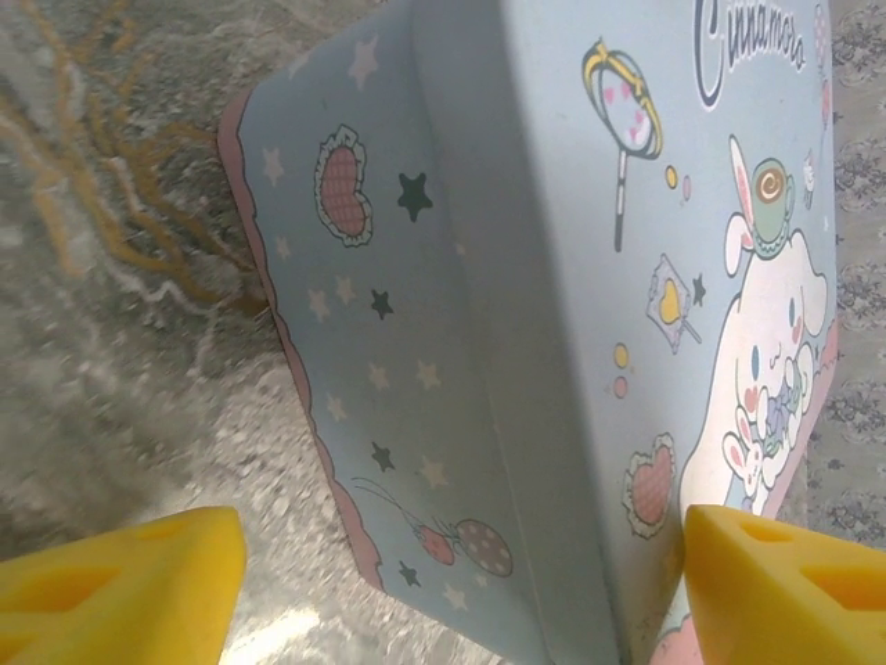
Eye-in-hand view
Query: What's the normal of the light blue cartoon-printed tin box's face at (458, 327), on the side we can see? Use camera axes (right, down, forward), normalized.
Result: x=-0.68, y=0.36, z=-0.64
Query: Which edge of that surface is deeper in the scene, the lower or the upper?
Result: Lower.
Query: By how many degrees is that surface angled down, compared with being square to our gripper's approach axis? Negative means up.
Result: 3
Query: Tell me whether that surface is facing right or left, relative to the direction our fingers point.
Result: Left.
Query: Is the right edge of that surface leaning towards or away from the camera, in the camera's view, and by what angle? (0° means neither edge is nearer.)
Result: Towards by 45 deg.
